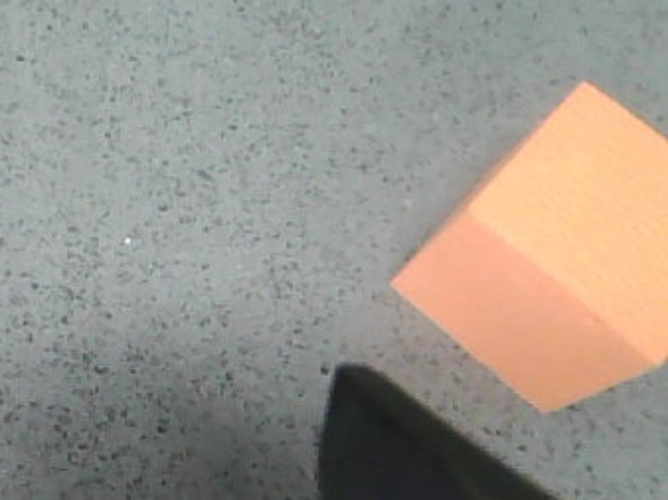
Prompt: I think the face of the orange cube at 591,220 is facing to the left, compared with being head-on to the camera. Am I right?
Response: no

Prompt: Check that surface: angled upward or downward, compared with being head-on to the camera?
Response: up

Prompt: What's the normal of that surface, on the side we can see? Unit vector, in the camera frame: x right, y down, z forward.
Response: x=0.27, y=-0.38, z=-0.89

